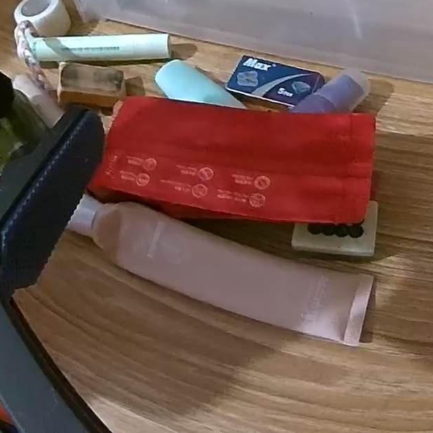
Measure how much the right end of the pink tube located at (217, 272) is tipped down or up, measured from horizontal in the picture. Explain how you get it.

Ends: right (368, 312); left (75, 209)
Result: Down by 20 degrees

